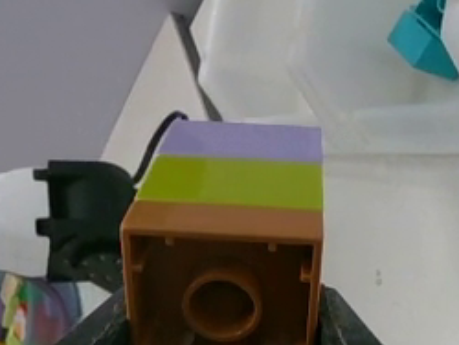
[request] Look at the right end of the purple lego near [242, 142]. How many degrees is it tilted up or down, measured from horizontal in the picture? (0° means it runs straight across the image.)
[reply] 3 degrees down
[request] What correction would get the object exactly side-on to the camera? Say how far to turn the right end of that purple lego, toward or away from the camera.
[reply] turn it 2 degrees away from the camera
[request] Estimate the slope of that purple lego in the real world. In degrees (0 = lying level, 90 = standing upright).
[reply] 58 degrees
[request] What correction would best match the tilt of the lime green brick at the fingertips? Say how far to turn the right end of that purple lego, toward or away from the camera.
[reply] turn it 2 degrees toward the camera
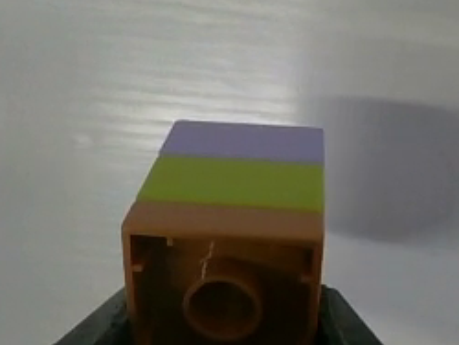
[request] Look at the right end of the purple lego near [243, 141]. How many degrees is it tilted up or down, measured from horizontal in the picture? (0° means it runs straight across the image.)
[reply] 4 degrees down
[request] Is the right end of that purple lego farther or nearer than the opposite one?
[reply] nearer
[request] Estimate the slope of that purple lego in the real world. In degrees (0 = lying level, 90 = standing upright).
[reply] 7 degrees
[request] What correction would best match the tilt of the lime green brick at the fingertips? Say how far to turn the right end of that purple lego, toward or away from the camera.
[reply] turn it 1 degree away from the camera
